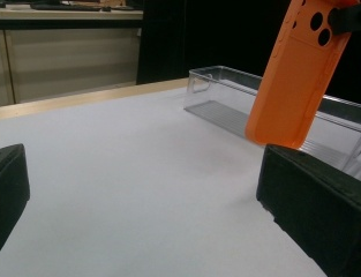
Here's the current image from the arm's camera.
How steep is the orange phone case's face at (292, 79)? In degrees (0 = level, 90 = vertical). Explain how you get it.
Normal (right, down, forward): x=0.46, y=0.32, z=-0.83
Up: x=0.19, y=-0.86, z=-0.48
Result: 78°
